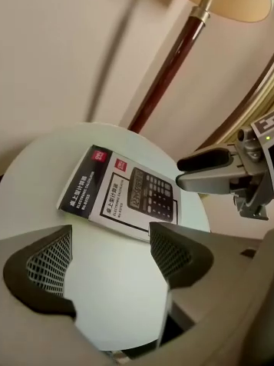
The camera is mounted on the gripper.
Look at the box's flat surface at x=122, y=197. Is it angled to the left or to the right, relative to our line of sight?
Right.
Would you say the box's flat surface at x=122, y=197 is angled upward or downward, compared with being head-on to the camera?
Up.
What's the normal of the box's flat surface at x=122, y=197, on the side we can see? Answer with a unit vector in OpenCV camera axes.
[0.47, -0.45, -0.76]
